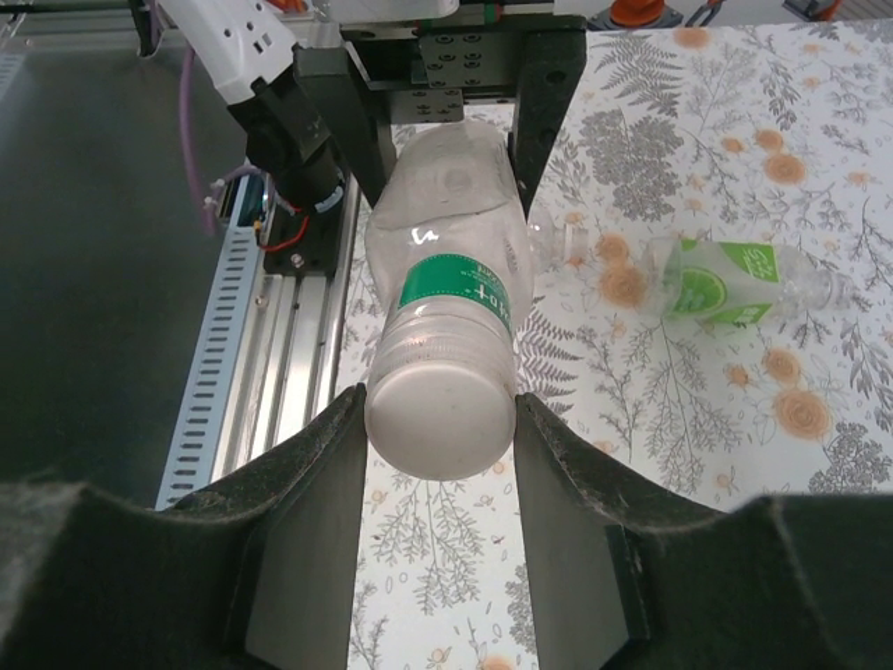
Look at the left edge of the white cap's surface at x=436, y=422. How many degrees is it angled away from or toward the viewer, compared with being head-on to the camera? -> 1° away from the viewer
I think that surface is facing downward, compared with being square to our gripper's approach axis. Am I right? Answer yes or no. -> no
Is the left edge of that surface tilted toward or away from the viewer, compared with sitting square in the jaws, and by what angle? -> 1° toward the viewer
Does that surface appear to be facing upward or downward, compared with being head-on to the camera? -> downward
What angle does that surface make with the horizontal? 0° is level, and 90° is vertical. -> 54°
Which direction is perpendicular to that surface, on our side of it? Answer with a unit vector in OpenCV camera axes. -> x=0.00, y=0.44, z=-0.90
